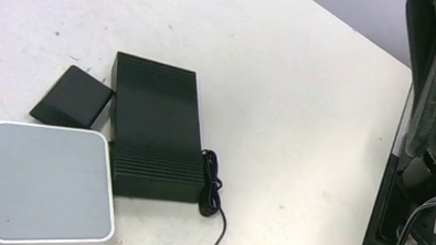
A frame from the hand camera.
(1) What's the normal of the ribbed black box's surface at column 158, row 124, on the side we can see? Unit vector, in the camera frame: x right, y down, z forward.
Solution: [0.31, -0.62, -0.72]
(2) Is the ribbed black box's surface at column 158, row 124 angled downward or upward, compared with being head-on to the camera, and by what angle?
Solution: 40 degrees up
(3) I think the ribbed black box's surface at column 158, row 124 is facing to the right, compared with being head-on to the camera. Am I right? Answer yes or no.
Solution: yes
